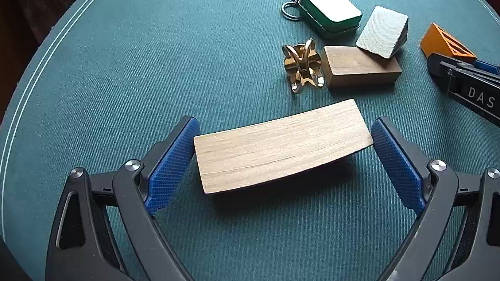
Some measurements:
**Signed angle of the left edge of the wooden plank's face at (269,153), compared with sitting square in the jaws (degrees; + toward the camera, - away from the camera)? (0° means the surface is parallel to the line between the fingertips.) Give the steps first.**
Normal (right, down, forward): [-0.07, -0.31, -0.95]
Line between the fingertips: [0.99, 0.03, -0.14]
Result: 3

